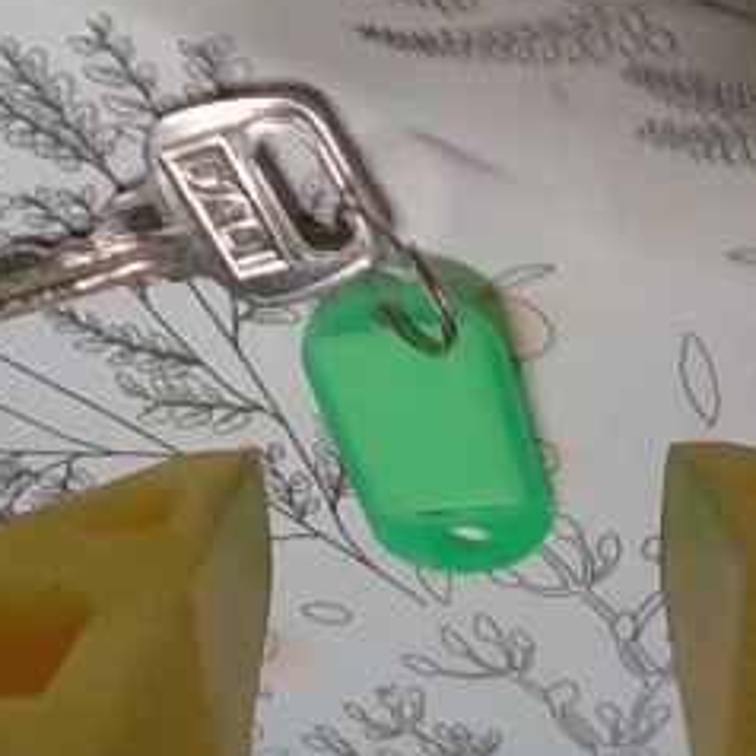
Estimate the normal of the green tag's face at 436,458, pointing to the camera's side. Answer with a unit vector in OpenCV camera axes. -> (-0.08, 0.76, -0.64)
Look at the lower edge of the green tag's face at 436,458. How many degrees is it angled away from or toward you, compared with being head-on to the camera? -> 53° away
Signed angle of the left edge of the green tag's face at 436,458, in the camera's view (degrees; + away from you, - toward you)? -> 4
